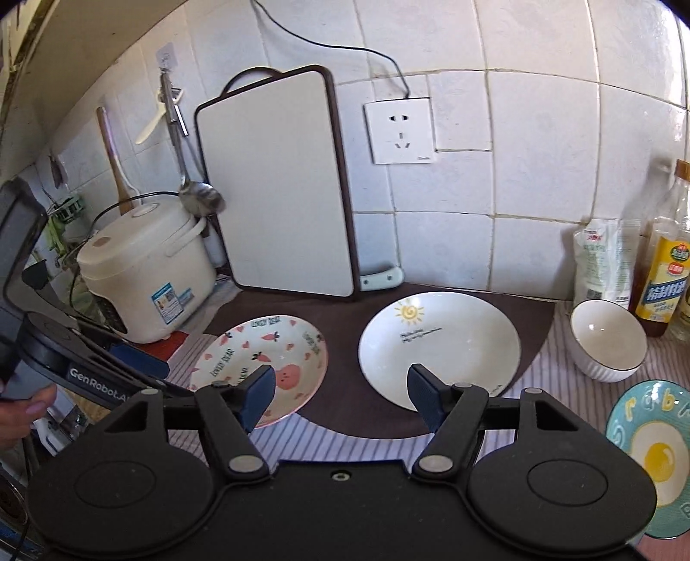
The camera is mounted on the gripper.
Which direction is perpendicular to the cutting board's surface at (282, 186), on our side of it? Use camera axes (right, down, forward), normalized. [-0.42, 0.45, -0.79]
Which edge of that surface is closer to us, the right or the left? The right edge
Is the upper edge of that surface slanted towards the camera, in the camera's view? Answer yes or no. Yes
